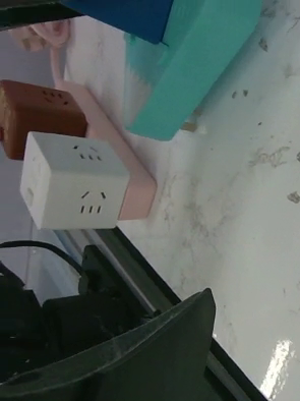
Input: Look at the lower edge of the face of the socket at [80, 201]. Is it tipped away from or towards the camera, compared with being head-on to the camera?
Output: away
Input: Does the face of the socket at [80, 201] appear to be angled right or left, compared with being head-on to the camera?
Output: right
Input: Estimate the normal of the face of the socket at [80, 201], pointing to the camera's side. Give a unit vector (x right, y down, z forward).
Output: x=0.35, y=0.57, z=-0.74
